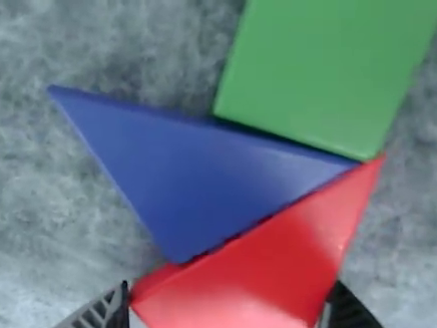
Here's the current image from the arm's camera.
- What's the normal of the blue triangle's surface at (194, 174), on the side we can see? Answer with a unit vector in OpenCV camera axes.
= x=0.09, y=0.32, z=-0.94
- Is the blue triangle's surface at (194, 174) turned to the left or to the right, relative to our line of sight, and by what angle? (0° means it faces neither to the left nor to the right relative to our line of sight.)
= Right by 2 degrees.
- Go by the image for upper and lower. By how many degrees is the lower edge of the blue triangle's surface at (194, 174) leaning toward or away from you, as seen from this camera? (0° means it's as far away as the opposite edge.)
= Away by 20 degrees.
